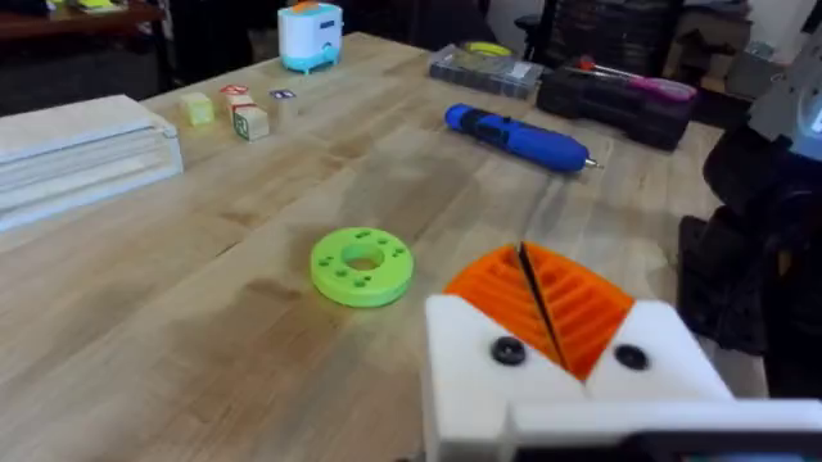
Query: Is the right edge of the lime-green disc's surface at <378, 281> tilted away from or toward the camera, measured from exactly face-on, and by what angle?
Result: Away from the camera by 7°
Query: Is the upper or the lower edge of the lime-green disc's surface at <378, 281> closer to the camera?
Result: The lower edge
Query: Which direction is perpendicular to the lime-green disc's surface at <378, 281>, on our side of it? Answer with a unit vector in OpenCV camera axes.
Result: x=0.13, y=-0.80, z=-0.58
